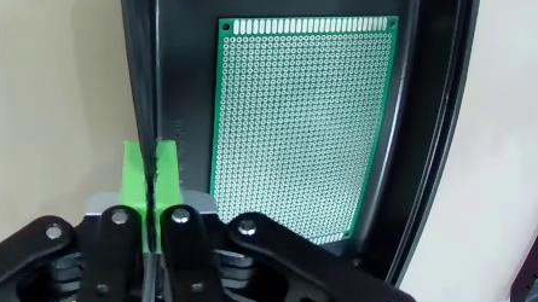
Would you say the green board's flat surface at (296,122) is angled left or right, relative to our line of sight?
right
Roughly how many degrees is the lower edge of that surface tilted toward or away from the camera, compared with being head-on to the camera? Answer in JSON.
{"direction": "away", "degrees": 29}
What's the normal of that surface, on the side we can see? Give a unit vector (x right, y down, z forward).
[0.31, 0.52, -0.80]
